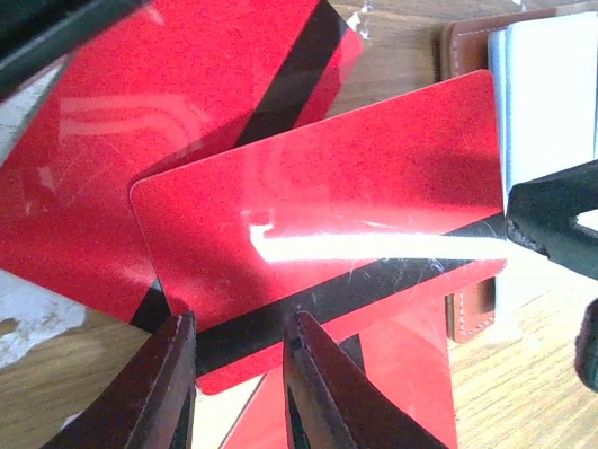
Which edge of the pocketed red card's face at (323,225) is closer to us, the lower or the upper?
The upper edge.
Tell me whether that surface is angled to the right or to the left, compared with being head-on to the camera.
To the right.
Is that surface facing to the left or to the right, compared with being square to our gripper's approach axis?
To the right.
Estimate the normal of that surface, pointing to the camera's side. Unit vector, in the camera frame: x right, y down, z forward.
[0.39, 0.29, -0.87]
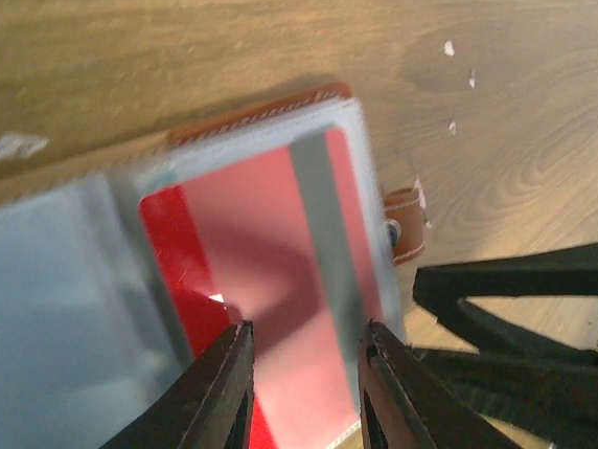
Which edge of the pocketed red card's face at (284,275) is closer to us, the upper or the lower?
The upper edge.
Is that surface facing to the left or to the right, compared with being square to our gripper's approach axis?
To the right.
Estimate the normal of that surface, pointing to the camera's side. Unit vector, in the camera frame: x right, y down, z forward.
[0.57, 0.13, -0.81]
